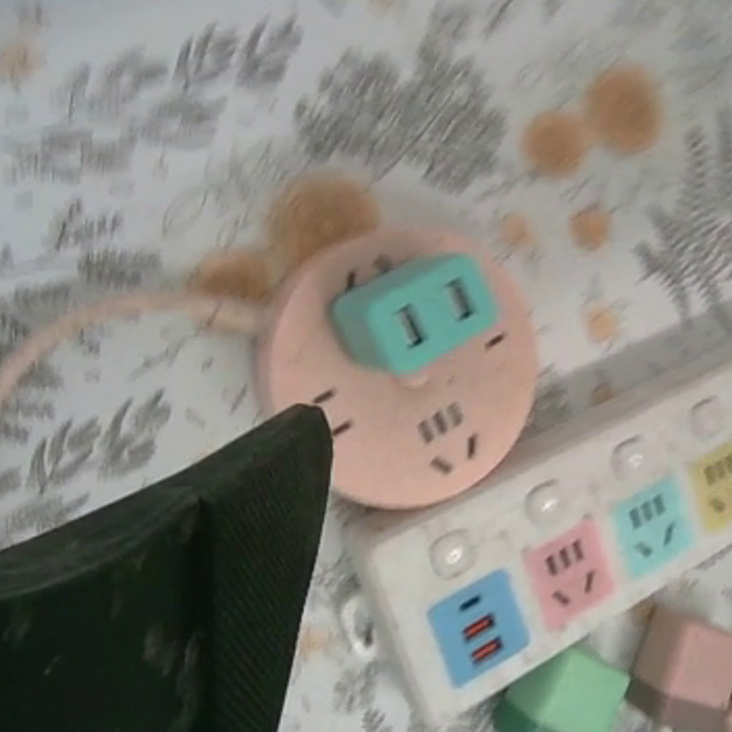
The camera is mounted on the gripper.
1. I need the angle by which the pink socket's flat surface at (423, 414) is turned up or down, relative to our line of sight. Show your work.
Normal (right, down, forward): [0.28, 0.06, -0.96]
Result: down by 7 degrees
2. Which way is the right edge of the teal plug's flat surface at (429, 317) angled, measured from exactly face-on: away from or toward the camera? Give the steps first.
Normal (right, down, forward): [0.30, 0.11, -0.95]
Result: away from the camera
